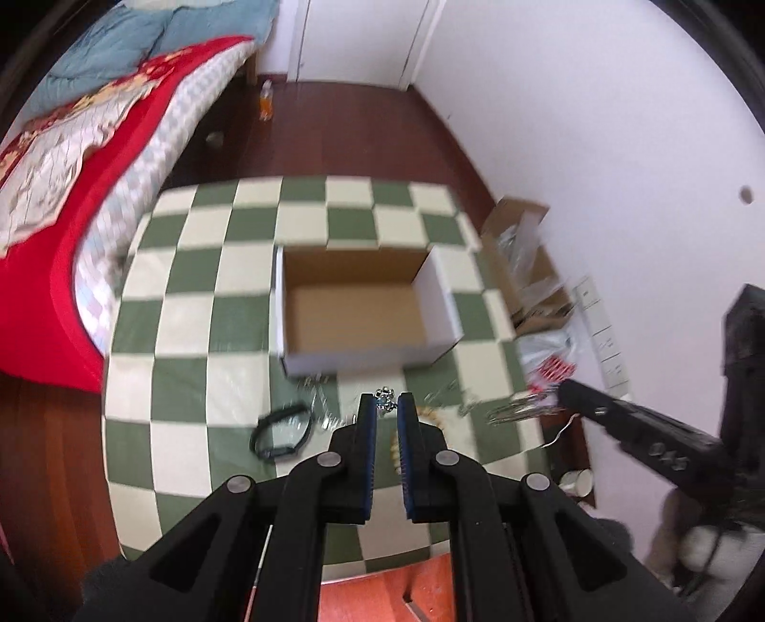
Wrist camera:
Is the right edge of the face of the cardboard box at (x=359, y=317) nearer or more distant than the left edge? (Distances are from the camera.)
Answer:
more distant
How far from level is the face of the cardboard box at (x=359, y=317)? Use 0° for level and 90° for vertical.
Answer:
1 degree
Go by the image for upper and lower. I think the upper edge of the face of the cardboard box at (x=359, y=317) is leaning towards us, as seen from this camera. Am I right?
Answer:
no
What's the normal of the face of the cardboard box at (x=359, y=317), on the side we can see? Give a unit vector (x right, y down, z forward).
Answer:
[0.24, -0.45, -0.86]
